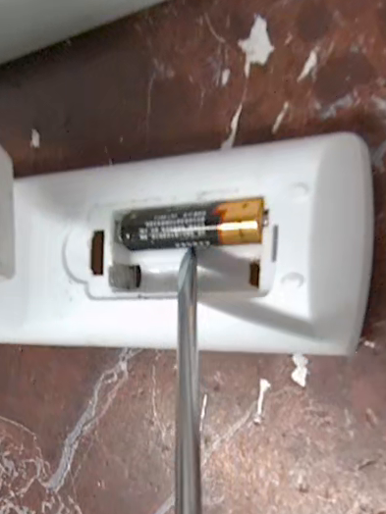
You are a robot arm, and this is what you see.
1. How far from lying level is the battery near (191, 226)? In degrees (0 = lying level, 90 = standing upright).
3°
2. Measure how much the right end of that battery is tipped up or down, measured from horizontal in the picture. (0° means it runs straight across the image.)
5° up
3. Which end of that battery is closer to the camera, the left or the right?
right
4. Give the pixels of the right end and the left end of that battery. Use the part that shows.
(266, 219) and (117, 232)
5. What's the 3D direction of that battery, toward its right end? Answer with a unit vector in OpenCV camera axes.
x=0.88, y=-0.05, z=-0.47
